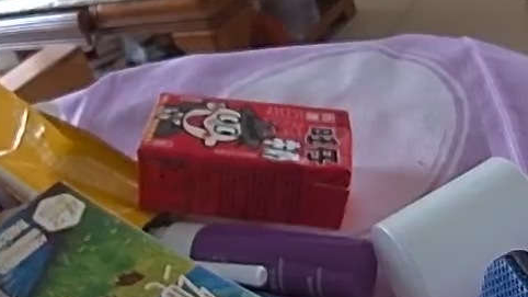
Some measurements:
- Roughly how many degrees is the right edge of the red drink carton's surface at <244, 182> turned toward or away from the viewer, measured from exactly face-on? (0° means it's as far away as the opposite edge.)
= Toward the viewer by 11 deg.
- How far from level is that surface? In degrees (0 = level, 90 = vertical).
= 79 deg.
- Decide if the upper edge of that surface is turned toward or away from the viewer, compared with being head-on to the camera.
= Toward the viewer.
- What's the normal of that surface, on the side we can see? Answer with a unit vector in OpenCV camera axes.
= [-0.14, 0.38, -0.91]
